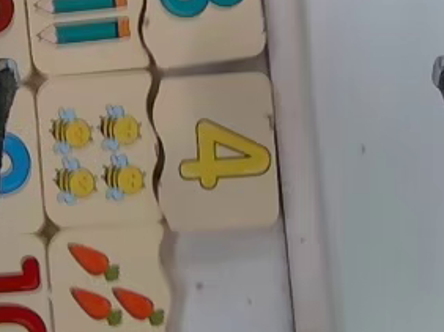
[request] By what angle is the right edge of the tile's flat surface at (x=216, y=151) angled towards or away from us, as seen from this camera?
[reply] away by 4°
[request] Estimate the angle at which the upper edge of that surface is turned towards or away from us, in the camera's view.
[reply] towards by 11°
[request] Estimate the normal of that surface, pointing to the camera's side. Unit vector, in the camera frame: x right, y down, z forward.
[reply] (0.08, 0.21, -0.97)
